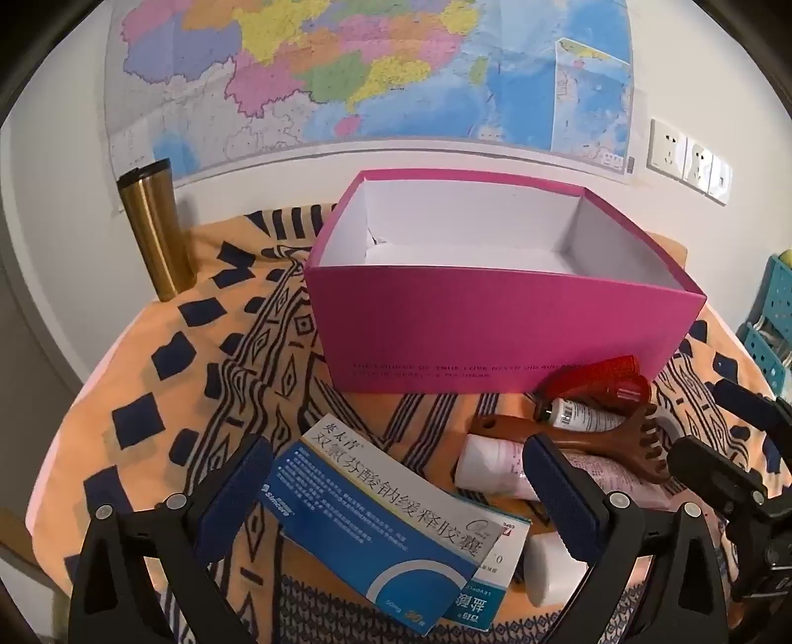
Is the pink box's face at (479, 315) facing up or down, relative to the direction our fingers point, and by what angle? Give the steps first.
Normal (right, down, forward): [-0.05, 0.65, -0.76]
Fingers: [-0.01, -0.18, 0.98]
Result: down by 30°
